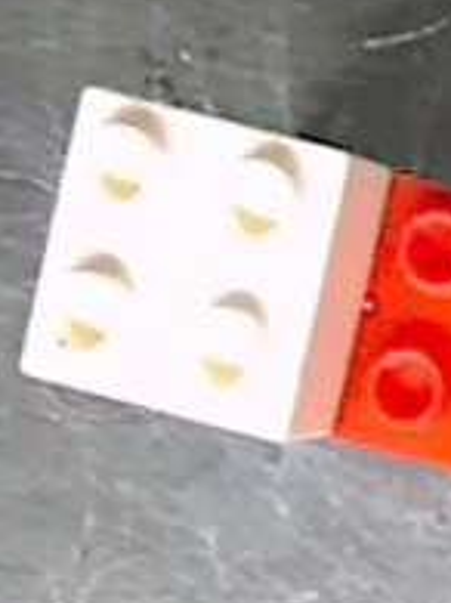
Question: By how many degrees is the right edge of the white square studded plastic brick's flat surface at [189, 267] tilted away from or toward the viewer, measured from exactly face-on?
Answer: 17 deg toward

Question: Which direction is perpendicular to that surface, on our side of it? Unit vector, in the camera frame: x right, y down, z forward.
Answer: [-0.28, -0.07, -0.96]

